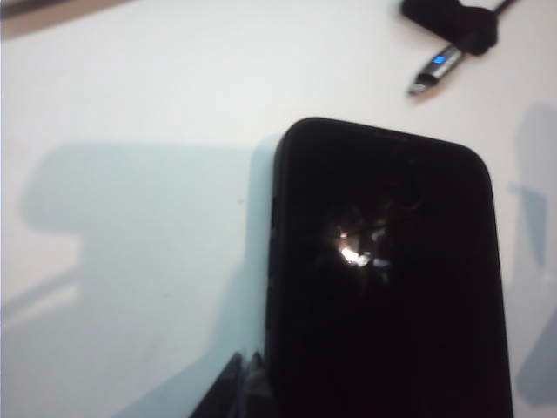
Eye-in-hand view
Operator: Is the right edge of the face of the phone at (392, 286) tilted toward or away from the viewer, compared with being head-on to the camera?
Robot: away
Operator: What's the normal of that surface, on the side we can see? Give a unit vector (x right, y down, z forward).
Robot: (0.27, -0.22, -0.94)
